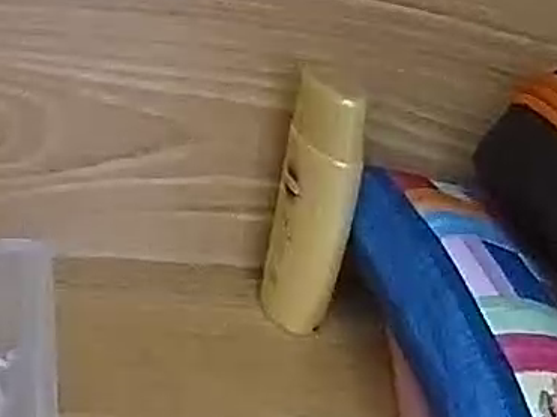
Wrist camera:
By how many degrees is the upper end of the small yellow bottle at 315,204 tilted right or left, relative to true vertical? 1 deg left
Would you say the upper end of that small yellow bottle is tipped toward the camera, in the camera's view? yes
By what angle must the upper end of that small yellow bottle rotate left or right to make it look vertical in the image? turn it 11 deg left
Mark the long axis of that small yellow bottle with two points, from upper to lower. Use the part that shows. 337,75 and 286,332
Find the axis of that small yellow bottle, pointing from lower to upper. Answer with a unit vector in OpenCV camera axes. (0.20, -0.89, -0.40)
